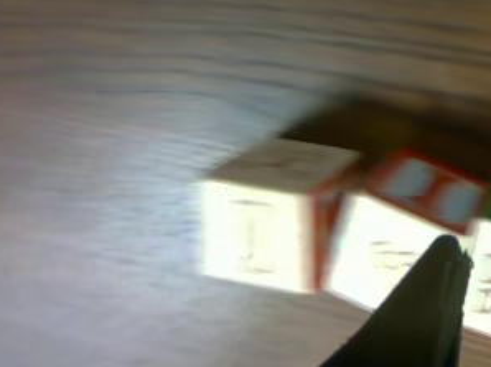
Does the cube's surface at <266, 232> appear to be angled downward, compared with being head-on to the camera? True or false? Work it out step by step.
Normal (right, down, forward): (-0.58, 0.36, -0.73)
Result: true
